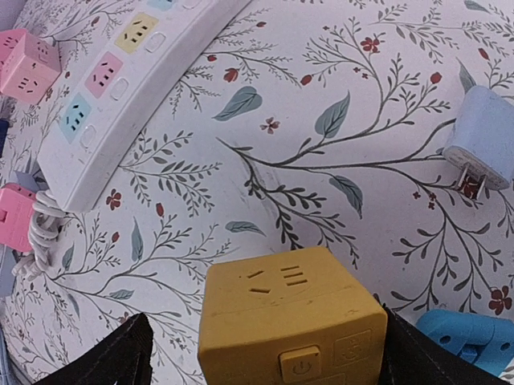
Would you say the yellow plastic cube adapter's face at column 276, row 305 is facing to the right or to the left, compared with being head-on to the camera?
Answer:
To the left.
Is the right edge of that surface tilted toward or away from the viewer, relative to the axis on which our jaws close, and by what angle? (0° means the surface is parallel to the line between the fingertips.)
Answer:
8 degrees toward the viewer.
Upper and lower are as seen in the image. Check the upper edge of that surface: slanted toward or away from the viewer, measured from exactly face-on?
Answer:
Away from the viewer.
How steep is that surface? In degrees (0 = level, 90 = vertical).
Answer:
73 degrees.
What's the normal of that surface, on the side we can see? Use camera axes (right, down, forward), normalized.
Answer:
(-0.16, -0.98, -0.14)
